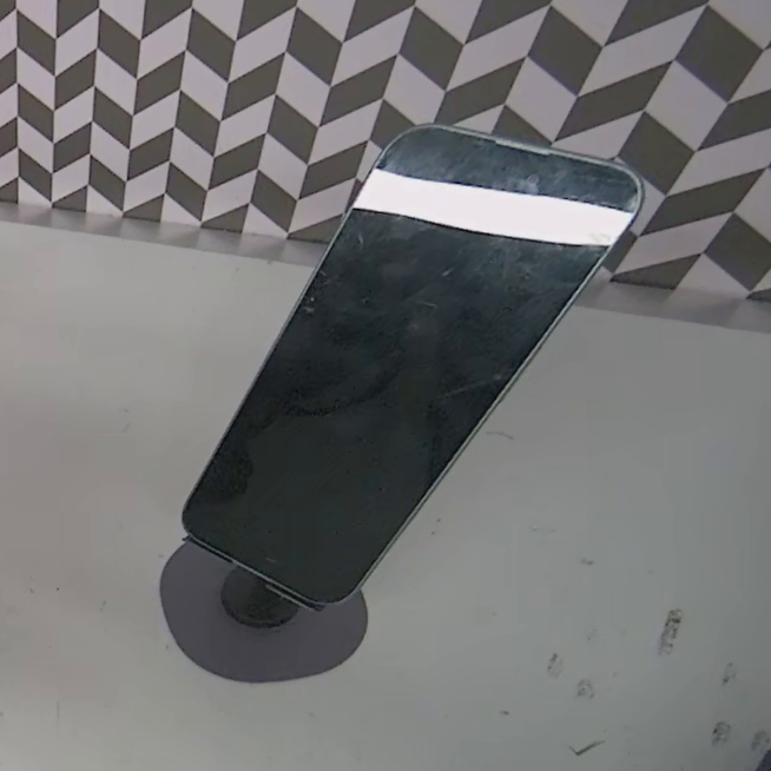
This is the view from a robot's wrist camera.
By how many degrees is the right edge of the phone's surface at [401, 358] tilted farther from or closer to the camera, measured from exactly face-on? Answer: closer by 9 degrees
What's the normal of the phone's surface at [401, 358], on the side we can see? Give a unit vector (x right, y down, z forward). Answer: [-0.16, 0.07, -0.98]
